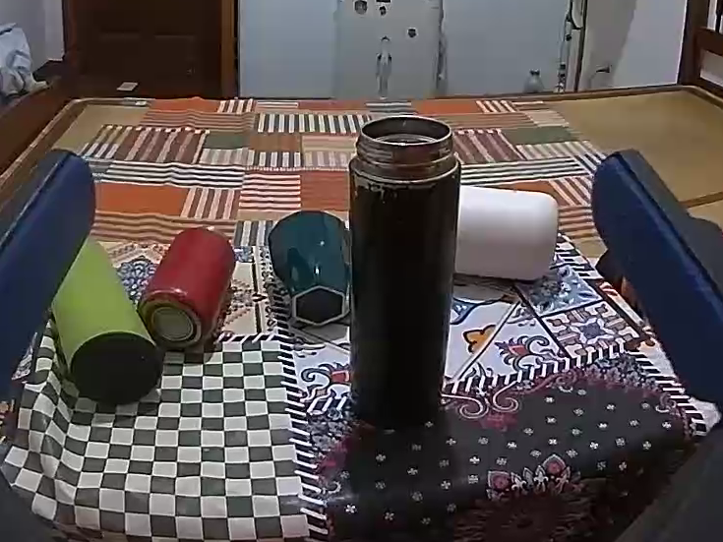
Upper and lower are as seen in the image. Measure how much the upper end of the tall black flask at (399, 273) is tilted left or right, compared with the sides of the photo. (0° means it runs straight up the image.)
right by 2°
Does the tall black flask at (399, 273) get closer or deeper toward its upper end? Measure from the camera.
closer
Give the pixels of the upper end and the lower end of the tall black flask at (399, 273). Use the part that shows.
(403, 116) and (393, 427)
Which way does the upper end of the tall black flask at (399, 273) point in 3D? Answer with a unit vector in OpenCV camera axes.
[0.00, -0.86, -0.51]
